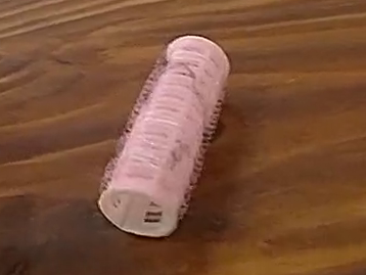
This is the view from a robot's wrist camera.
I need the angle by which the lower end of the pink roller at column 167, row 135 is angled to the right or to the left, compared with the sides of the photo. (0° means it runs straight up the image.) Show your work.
Ends: lower column 132, row 233; upper column 205, row 38
Result: left by 20 deg
